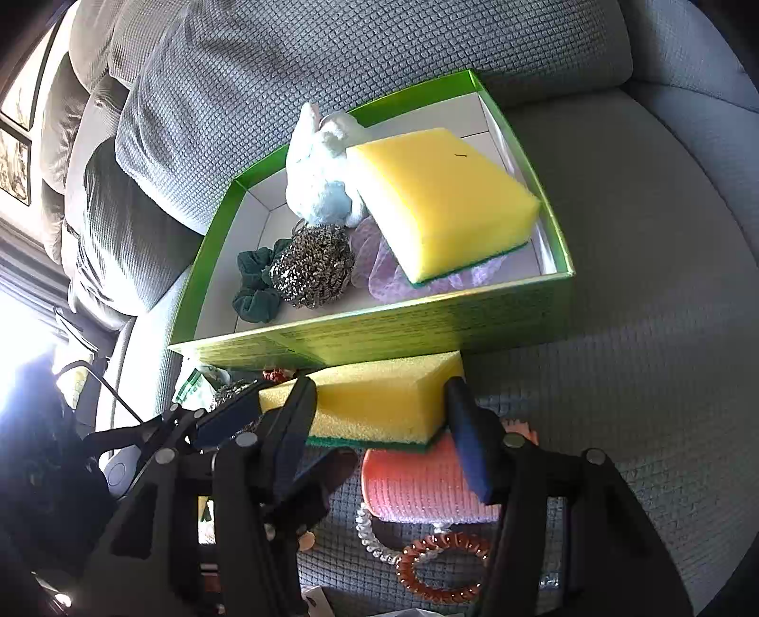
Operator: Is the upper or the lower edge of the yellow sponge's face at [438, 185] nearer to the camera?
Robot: lower
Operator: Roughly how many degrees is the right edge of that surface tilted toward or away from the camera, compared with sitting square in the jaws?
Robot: 10 degrees toward
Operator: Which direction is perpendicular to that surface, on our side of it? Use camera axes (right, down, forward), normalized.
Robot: (-0.18, -0.49, -0.85)
